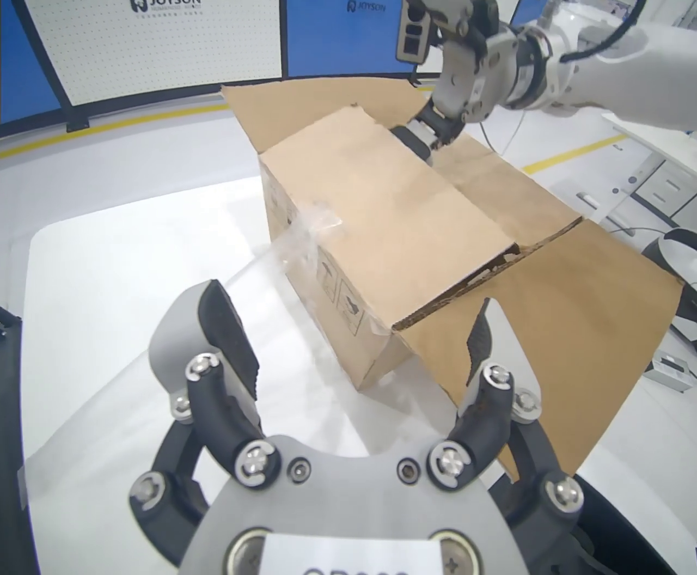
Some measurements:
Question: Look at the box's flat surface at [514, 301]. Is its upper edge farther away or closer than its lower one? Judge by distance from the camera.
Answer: Farther away

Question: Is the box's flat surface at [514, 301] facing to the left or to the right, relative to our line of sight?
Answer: To the right

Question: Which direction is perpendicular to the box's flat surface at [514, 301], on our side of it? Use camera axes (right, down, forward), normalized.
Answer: x=0.11, y=-0.53, z=-0.84

